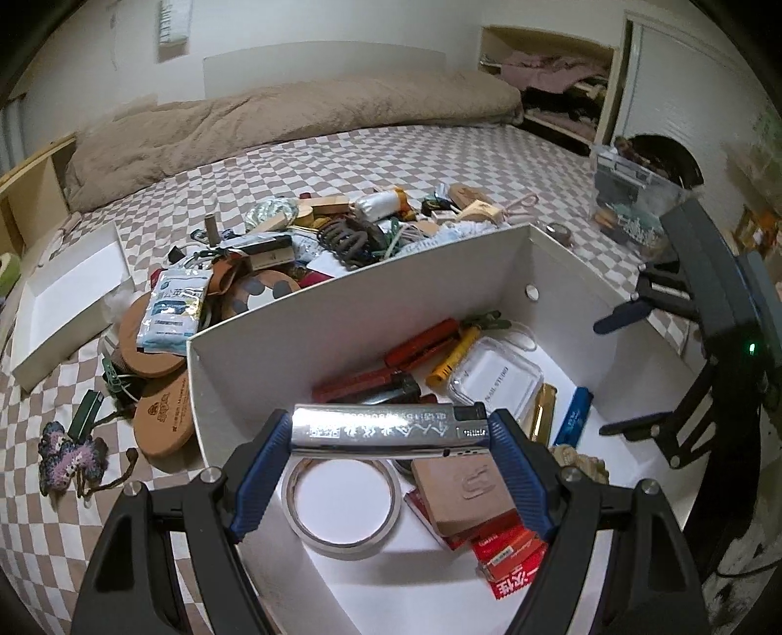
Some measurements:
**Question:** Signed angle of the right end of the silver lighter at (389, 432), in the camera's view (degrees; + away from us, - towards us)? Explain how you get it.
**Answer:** Ends: right (490, 427); left (289, 430)
Axis, left to right (right, down, forward): x=1.00, y=-0.01, z=0.01
Result: 0

